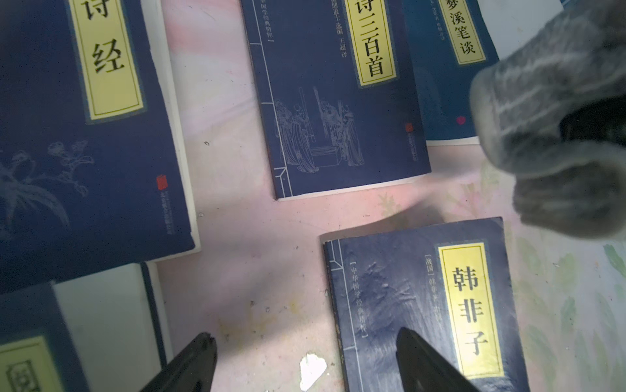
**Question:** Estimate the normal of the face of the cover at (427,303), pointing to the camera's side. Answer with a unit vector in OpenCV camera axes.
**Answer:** [0.07, -0.14, -0.99]

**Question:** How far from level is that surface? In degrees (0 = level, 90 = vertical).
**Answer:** 17°

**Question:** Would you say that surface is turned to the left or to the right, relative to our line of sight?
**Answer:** right

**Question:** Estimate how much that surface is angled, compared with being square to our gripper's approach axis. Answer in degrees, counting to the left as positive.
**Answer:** -3

